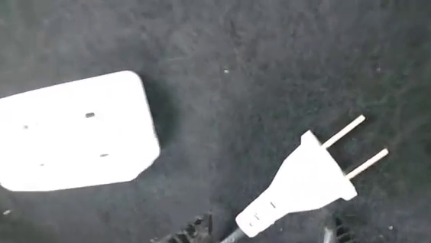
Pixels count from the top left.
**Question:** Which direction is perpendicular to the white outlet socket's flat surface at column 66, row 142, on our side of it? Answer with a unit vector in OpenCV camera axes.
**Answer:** [-0.19, 0.27, -0.94]

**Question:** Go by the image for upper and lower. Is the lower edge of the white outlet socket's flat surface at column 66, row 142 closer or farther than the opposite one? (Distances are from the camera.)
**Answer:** Farther.

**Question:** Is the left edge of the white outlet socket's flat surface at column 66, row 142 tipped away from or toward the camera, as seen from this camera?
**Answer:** Away.

